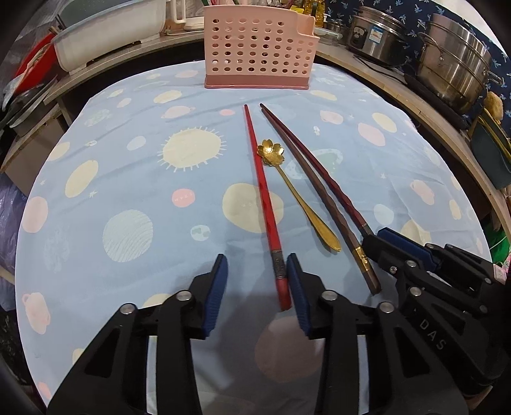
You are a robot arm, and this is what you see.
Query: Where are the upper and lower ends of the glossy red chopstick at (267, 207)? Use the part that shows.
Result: (245, 104) and (287, 310)
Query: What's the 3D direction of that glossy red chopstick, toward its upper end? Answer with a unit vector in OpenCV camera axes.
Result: [-0.14, -0.83, 0.54]
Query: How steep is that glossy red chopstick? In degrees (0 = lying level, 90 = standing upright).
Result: 1°
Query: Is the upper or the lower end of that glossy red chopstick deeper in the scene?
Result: The upper end
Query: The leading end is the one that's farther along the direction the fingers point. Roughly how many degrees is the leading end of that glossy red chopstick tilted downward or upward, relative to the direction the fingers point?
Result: Upward by 42°
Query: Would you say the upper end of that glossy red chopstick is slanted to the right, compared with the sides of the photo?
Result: Nope
